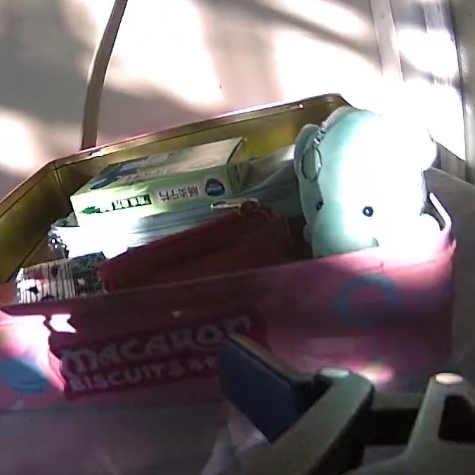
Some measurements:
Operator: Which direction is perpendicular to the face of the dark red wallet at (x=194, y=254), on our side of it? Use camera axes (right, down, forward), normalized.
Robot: (0.13, -0.25, -0.96)
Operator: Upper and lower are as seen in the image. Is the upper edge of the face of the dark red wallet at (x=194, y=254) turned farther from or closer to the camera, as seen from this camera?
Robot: Farther.
